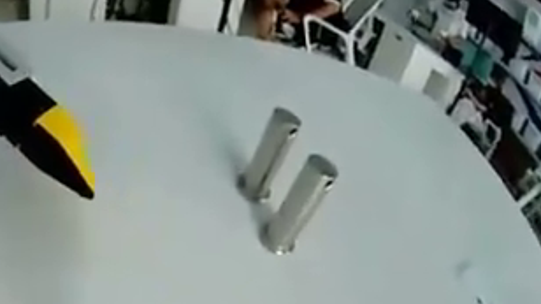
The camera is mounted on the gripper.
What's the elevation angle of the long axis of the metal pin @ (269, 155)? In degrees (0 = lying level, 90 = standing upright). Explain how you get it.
Ends: lower (246, 198); upper (290, 112)
Axis, upper to lower (right, down, forward): [-0.42, 0.77, 0.47]
Up: [0.40, -0.78, -0.48]
Result: 89 degrees
